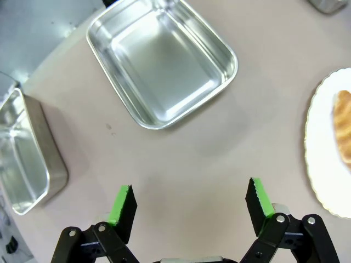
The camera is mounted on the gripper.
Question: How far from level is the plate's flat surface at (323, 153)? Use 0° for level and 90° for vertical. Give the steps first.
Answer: Normal (right, down, forward): x=-0.12, y=-0.09, z=-0.99
Up: x=-0.15, y=-0.09, z=-0.98
Result: 2°.

